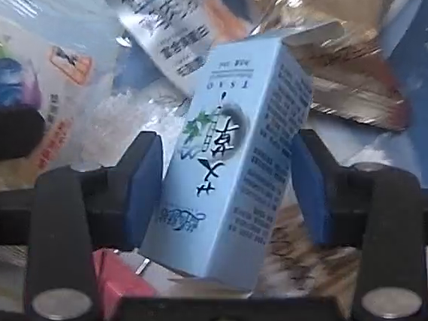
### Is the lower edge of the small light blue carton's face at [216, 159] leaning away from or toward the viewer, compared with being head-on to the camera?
toward

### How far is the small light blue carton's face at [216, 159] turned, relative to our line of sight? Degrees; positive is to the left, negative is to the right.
34

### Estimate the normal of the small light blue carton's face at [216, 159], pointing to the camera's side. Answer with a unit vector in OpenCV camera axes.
x=-0.52, y=-0.36, z=-0.77

